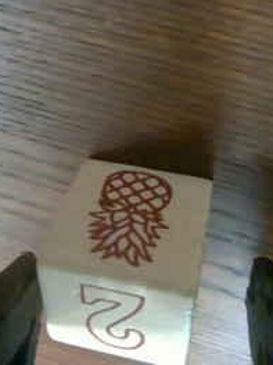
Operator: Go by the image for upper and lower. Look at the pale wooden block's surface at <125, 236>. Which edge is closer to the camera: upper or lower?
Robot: the lower edge
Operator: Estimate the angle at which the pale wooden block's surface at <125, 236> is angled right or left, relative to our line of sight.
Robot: 1° right
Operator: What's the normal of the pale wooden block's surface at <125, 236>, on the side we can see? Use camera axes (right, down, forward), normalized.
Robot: x=0.03, y=-0.71, z=-0.71
